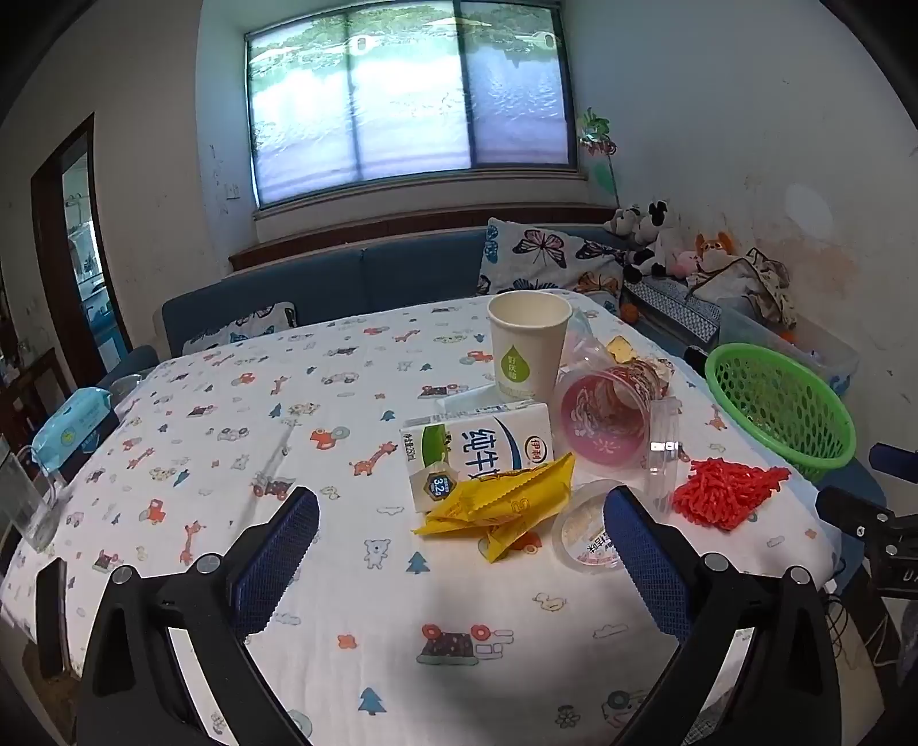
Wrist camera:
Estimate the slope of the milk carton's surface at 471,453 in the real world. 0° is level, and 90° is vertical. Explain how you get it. Normal (right, down, forward): (0.09, 0.03, -1.00)
Up: (-0.08, -0.87, -0.49)
Result: 63°
